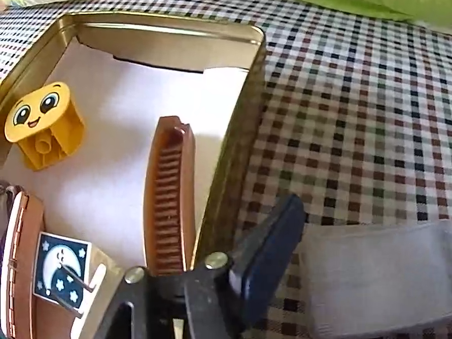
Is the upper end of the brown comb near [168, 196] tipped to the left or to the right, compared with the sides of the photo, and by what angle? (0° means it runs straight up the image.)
to the right by 3 degrees
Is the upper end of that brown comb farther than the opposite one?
yes
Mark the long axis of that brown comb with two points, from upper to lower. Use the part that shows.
[177, 116] and [169, 276]
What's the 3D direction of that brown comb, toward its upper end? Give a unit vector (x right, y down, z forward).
x=0.00, y=-0.84, z=0.54
